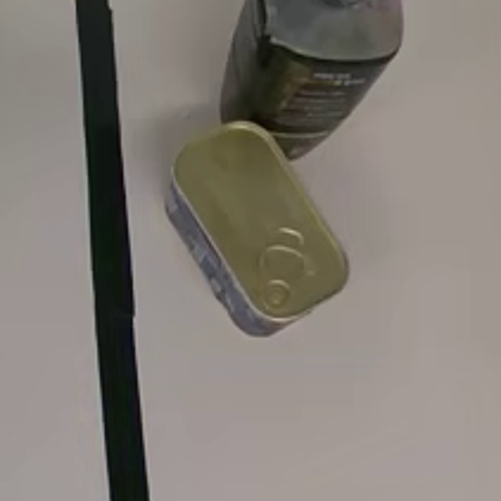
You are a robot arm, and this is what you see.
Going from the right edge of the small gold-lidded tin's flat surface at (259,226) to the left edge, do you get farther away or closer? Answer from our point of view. closer
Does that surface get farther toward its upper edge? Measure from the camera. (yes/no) yes
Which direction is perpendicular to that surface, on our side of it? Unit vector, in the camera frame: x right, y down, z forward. x=0.17, y=-0.28, z=-0.94
